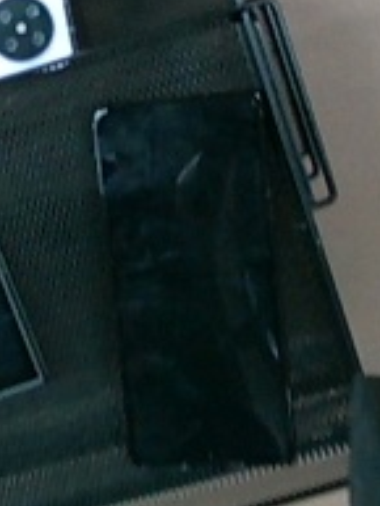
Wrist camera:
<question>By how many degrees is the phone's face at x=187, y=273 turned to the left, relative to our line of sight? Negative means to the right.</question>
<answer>6</answer>
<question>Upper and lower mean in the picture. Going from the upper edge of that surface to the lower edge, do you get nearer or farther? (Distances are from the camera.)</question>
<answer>Farther.</answer>
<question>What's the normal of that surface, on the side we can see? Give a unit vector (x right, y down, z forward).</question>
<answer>x=-0.10, y=0.26, z=-0.96</answer>
